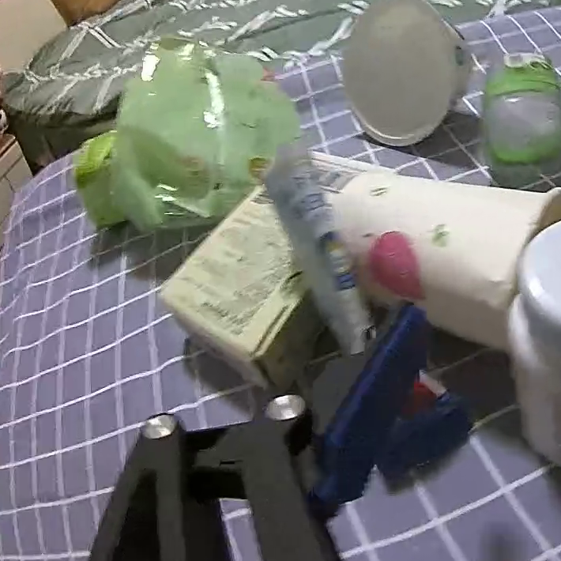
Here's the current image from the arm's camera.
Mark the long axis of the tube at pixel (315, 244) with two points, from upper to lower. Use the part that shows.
(276, 135) and (363, 350)
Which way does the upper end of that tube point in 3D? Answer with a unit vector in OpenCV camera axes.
x=-0.38, y=-0.92, z=0.11
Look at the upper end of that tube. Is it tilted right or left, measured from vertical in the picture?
Left
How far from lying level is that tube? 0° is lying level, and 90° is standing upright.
42°
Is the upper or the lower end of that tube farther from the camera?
Upper
